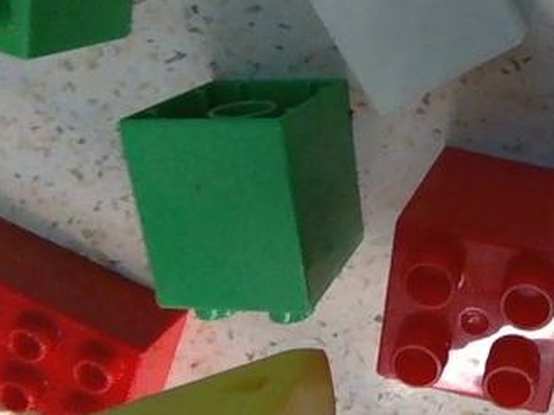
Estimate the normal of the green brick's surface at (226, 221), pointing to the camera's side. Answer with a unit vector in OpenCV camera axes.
(-0.40, 0.38, -0.83)

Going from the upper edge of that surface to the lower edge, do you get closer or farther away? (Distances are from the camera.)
farther away

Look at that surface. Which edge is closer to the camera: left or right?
right

